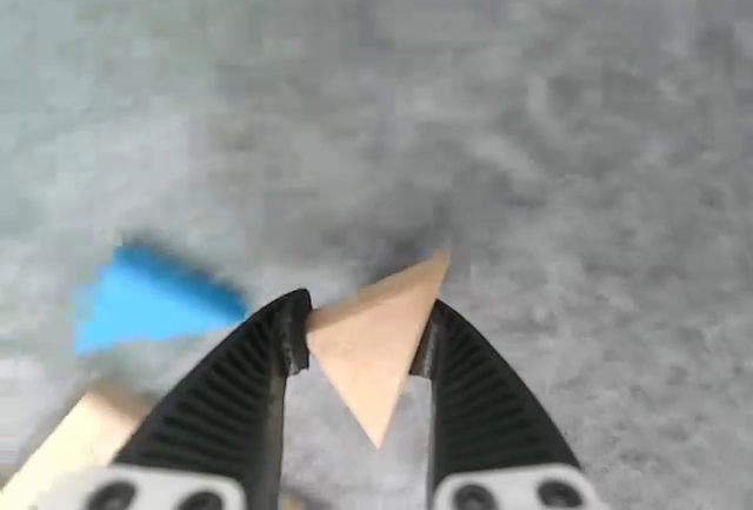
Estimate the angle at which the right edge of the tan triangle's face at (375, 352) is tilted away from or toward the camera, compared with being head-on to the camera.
toward the camera by 1 degree

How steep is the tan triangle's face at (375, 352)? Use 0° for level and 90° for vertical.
8 degrees

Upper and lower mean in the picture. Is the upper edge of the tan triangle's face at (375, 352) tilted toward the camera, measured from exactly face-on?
yep

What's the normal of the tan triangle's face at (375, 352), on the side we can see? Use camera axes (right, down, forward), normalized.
x=-0.02, y=0.34, z=-0.94

